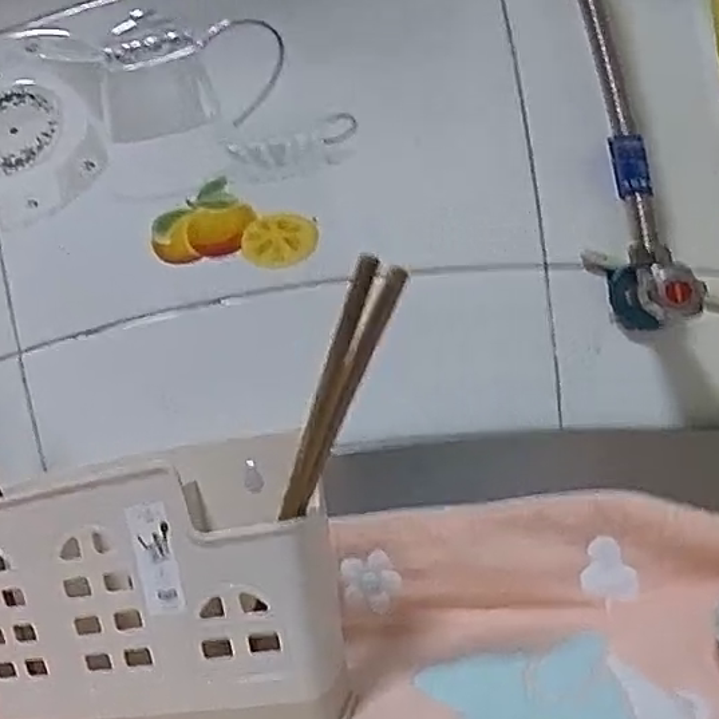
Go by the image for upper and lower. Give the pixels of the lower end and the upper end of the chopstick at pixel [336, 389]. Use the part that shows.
[290, 521] and [386, 261]
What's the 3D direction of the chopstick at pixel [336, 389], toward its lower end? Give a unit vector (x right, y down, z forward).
[-0.30, 0.86, 0.41]
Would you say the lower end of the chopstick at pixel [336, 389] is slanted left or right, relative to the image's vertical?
Left
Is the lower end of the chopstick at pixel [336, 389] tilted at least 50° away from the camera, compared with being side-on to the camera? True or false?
False
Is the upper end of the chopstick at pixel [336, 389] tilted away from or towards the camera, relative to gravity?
Towards
